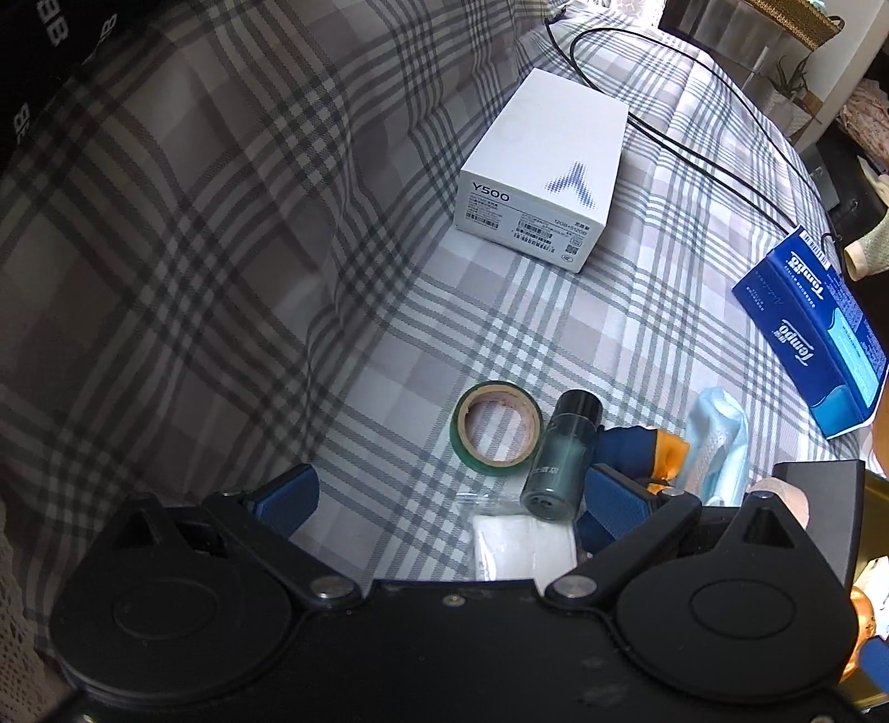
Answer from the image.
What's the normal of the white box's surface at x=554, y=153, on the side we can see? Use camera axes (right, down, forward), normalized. [0.08, -0.39, -0.92]
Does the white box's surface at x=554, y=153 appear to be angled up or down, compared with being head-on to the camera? Up
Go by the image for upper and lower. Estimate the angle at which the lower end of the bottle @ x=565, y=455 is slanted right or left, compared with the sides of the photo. 17° left
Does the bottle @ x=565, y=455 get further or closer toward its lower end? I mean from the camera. Closer
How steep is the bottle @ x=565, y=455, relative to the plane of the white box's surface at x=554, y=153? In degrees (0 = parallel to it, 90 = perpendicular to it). 16°
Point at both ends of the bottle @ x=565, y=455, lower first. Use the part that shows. x=544, y=520 and x=584, y=390
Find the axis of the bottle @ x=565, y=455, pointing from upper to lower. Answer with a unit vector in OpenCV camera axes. [-0.41, 0.66, -0.62]
